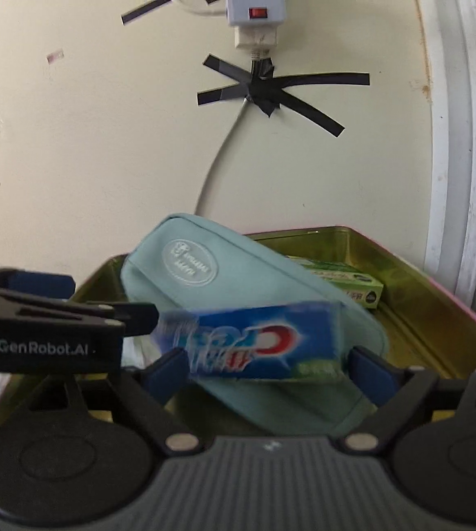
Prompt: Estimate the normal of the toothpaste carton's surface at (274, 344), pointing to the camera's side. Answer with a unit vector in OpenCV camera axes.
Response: x=-0.35, y=-0.23, z=-0.91

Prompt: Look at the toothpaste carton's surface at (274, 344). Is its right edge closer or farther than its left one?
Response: closer

